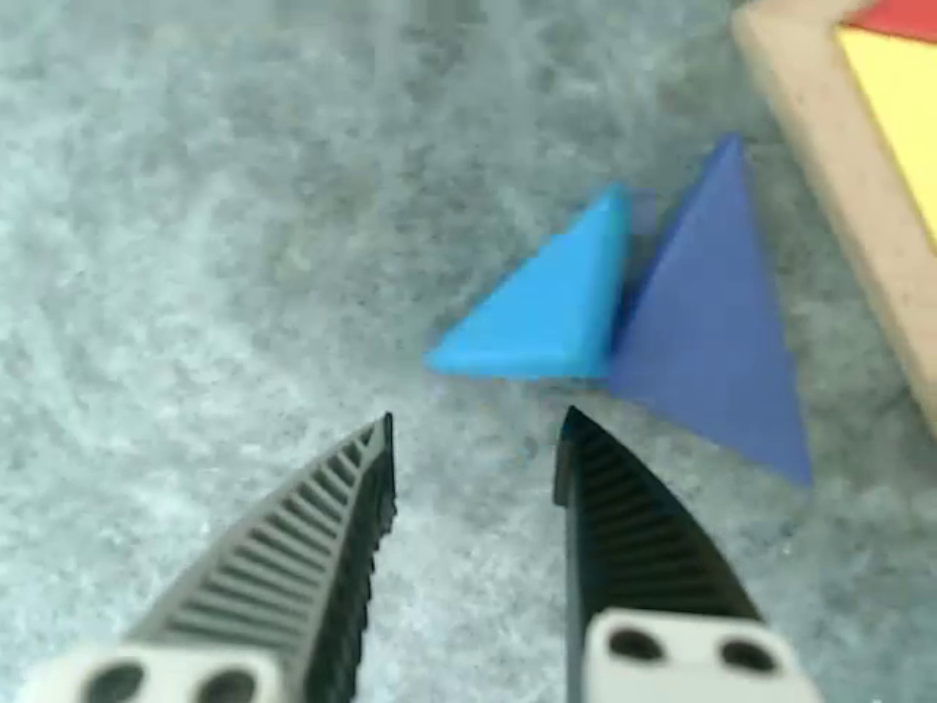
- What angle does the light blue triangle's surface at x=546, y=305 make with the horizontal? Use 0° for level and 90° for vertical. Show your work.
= Normal (right, down, forward): x=-0.38, y=-0.25, z=-0.89
Up: x=-0.03, y=0.35, z=-0.94
Result: 40°
